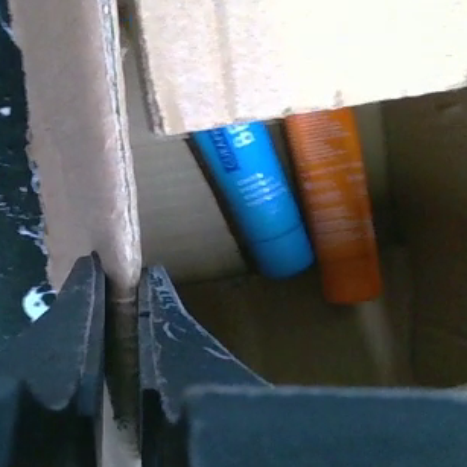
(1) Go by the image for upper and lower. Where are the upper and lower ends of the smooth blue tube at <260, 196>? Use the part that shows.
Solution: <228, 118> and <292, 275>
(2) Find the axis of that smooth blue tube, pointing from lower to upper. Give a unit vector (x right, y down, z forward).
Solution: x=-0.36, y=-0.85, z=-0.39
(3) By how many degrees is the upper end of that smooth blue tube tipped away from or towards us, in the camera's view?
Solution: towards us by 21 degrees
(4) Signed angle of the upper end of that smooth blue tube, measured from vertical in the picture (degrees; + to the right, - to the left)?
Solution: -22
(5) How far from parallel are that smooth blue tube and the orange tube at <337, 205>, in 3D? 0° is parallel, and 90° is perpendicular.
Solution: 11 degrees
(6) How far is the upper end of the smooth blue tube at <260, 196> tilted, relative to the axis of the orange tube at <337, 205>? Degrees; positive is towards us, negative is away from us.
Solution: 8
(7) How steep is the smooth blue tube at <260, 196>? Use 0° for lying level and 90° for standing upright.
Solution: 7 degrees
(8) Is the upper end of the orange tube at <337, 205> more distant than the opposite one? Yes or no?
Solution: no
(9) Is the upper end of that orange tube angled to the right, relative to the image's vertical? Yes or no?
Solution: no
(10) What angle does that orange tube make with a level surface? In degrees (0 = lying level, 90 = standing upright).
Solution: 3 degrees
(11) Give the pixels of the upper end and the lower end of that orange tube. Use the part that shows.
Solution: <316, 110> and <357, 303>
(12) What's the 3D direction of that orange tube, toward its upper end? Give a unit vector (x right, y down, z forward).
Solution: x=-0.23, y=-0.94, z=-0.27
